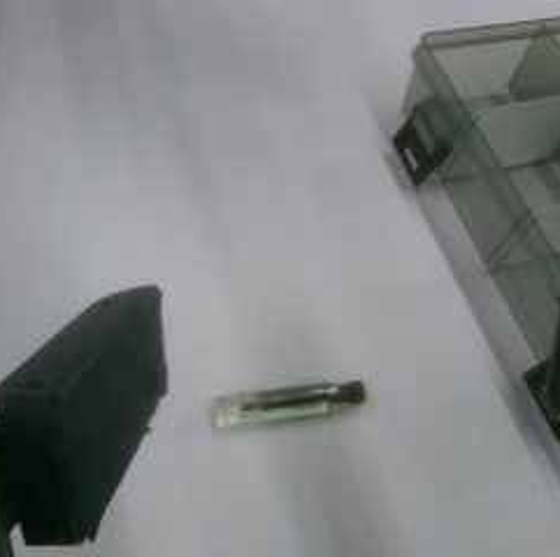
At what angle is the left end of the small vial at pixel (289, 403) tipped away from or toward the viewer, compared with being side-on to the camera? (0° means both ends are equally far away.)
1° toward
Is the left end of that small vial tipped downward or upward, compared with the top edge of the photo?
down
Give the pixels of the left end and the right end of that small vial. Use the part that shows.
(211, 414) and (365, 392)
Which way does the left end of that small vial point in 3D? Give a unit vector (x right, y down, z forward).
[-0.99, 0.12, -0.03]
